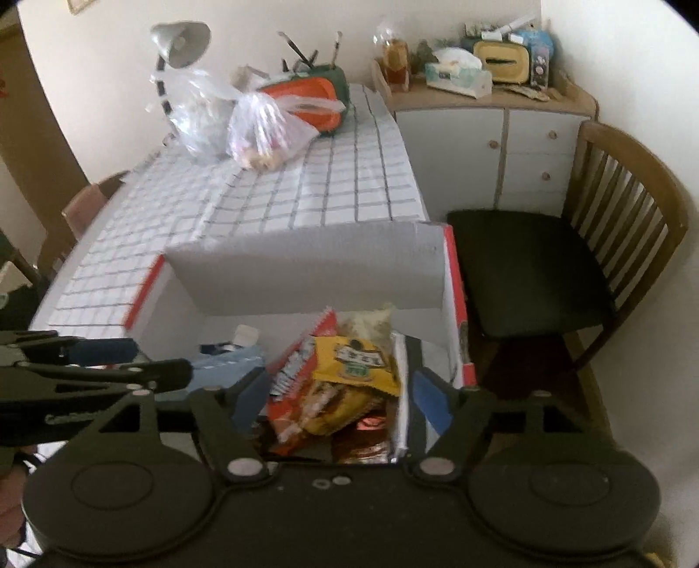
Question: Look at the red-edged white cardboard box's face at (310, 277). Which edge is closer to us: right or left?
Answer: Right

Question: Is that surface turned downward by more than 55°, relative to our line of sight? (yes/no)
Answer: No

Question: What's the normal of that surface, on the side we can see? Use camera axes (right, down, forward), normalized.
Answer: [-0.08, 0.71, -0.70]

